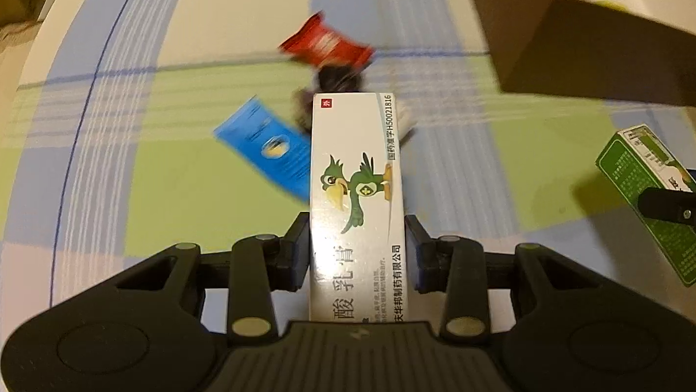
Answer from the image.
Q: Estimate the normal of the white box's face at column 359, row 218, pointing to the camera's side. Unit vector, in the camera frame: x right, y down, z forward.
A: (-0.02, -0.23, -0.97)
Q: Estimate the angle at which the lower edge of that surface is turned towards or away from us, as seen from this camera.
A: Towards by 10 degrees
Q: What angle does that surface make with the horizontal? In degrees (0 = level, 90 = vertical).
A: 7 degrees
